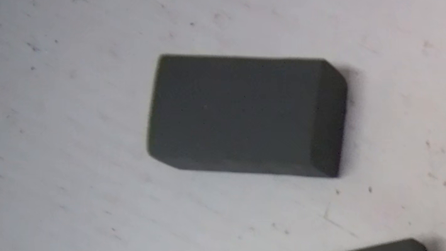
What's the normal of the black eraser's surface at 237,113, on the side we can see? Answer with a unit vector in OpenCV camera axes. (-0.68, -0.37, -0.63)
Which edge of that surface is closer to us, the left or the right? Right.
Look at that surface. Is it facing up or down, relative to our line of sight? Up.
